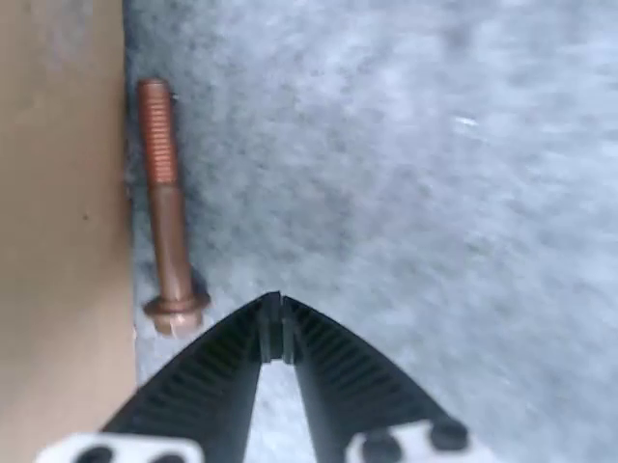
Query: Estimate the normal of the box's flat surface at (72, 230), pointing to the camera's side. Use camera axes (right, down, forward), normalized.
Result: (0.98, 0.18, -0.05)
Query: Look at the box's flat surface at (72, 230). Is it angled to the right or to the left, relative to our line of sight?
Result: right
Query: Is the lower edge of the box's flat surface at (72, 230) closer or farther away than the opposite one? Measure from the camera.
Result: farther away
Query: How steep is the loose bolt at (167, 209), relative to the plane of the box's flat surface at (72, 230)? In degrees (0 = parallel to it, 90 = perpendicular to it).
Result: 12°
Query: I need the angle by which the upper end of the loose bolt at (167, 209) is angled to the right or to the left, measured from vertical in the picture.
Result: 8° left
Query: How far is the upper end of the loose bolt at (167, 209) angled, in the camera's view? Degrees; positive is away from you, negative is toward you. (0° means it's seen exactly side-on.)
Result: -12
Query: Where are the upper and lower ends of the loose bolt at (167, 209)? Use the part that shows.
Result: (149, 79) and (184, 332)
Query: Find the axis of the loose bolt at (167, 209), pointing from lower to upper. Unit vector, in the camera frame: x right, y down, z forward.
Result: (-0.05, -0.96, -0.26)
